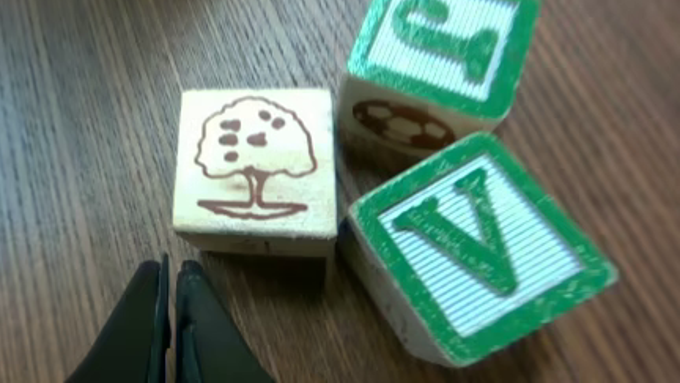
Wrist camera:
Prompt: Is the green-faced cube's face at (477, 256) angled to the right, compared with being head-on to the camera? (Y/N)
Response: Y

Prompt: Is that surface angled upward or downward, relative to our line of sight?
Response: up

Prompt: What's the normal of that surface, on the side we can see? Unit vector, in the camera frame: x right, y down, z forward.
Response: [0.08, -0.23, -0.97]

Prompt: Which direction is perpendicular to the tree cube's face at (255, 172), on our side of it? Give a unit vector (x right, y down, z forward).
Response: [0.10, -0.20, -0.97]

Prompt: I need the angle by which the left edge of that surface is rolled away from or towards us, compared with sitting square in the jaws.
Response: away by 11°

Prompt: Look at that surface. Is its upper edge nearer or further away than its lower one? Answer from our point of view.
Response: further away

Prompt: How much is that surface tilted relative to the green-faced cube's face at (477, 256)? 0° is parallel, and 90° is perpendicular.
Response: 2°

